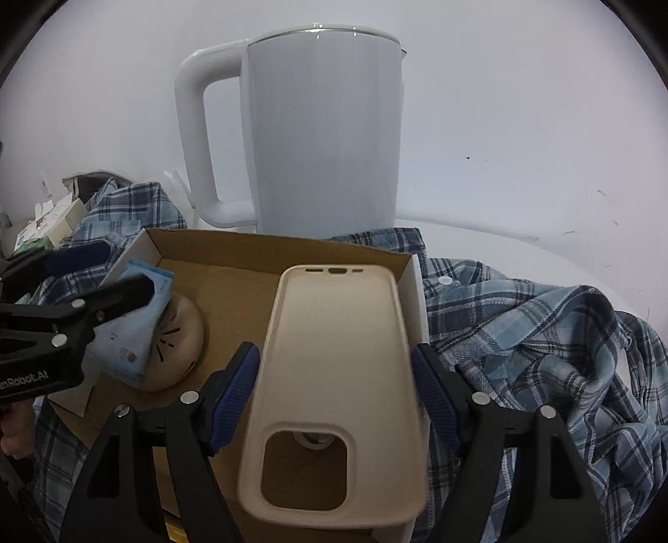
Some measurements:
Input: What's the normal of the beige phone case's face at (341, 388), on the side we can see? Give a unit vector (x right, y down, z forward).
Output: [0.03, -0.73, -0.68]
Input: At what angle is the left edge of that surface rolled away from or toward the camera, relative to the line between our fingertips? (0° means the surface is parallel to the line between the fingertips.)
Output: 1 deg toward the camera
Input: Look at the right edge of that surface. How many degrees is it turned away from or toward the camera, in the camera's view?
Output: 3 deg away from the camera
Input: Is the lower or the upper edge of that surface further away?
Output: the upper edge
